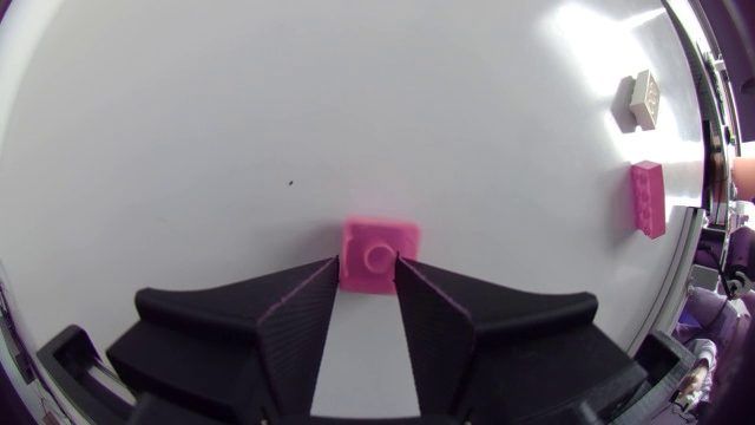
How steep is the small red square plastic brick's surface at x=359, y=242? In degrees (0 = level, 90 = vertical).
4°
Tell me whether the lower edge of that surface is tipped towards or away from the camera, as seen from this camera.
away
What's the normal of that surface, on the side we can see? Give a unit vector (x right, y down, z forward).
[0.05, 0.13, -0.99]
